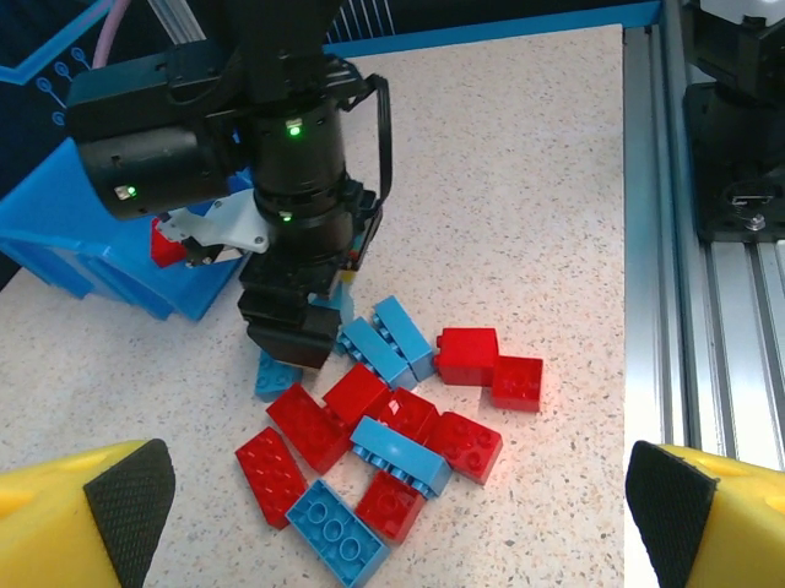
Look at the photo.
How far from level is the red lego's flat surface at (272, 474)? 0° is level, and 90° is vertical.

0 degrees

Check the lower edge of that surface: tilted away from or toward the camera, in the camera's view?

Toward

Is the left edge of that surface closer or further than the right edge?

Further

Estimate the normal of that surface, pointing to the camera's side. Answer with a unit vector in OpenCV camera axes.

(-0.27, -0.58, -0.77)

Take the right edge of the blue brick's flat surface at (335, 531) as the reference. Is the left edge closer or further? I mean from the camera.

Further

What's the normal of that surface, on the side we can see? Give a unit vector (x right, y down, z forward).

(-0.28, -0.55, -0.78)

